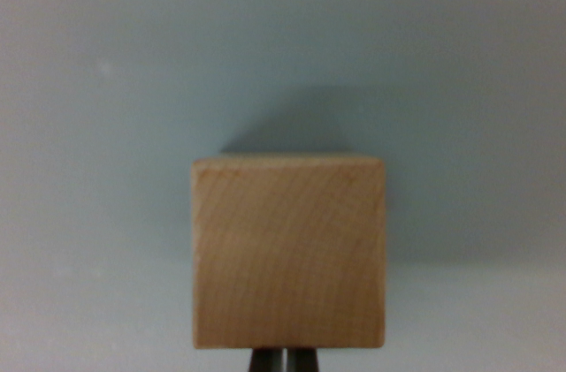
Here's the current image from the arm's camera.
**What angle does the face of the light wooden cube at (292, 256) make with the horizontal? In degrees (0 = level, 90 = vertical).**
2 degrees

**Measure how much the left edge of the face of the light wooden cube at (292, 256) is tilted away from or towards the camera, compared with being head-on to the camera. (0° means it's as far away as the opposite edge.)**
1 degree away from the camera

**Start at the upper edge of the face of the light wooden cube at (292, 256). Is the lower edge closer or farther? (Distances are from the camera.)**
Farther

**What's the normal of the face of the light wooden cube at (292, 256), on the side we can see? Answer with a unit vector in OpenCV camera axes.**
(-0.03, 0.11, -0.99)

